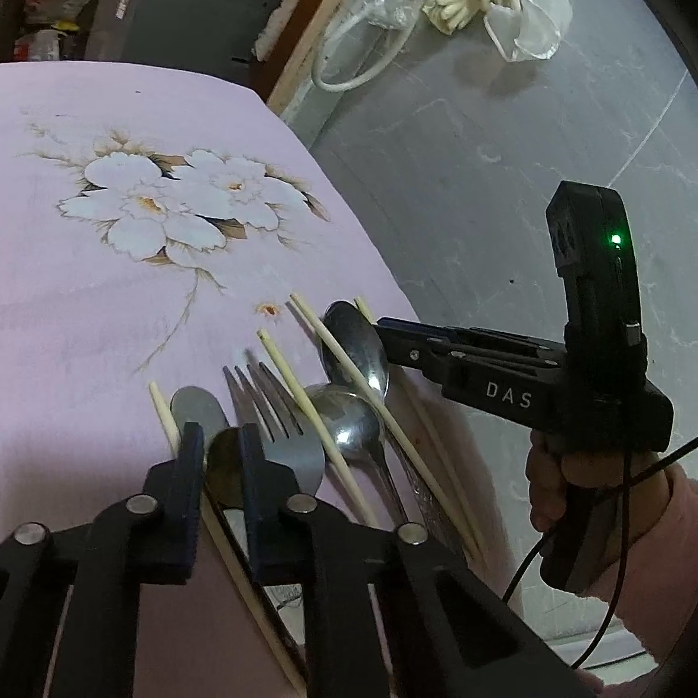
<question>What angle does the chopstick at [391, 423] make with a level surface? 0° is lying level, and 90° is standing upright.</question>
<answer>2°</answer>
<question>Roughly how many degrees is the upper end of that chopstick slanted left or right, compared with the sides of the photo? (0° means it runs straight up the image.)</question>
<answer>left by 36°</answer>
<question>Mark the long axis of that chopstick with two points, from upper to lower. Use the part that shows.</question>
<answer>[291, 294] and [478, 557]</answer>
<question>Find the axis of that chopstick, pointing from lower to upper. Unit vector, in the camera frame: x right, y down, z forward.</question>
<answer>[-0.63, -0.78, -0.04]</answer>
